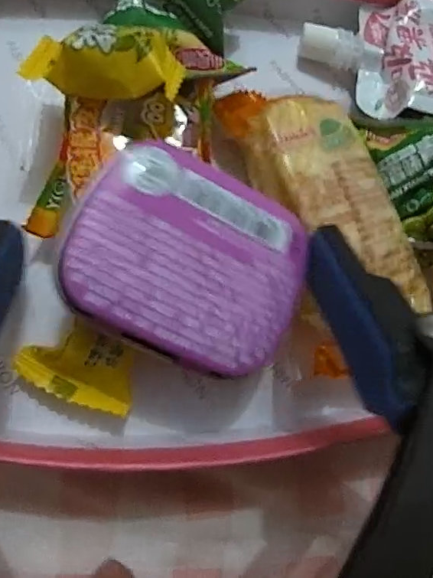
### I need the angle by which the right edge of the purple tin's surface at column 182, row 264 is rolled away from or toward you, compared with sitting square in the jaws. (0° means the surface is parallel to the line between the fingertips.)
Away from me by 15°

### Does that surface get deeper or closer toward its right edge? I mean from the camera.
Deeper

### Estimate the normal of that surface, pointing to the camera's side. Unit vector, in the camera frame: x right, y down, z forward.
(0.38, -0.01, -0.92)

